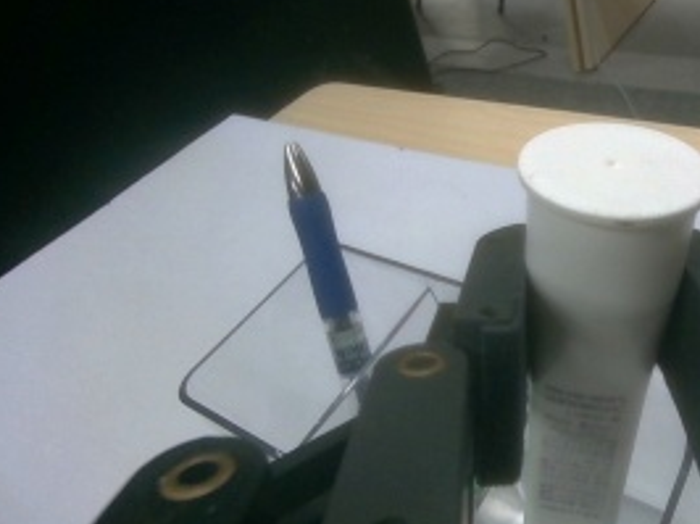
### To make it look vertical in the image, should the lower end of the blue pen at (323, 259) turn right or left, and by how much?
Turn it left by 16 degrees.

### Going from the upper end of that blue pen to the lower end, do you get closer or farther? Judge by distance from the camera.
Farther.

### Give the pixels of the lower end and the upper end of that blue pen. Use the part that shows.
(356, 372) and (290, 143)

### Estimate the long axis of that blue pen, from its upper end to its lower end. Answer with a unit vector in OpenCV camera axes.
[0.26, 0.95, 0.20]

